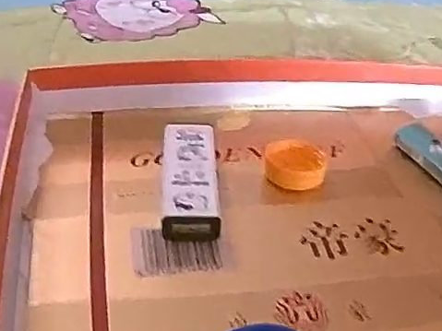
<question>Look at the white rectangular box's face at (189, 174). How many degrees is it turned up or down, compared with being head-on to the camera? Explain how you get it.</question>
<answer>Normal (right, down, forward): (0.09, -0.83, -0.56)
Result: 55° up</answer>
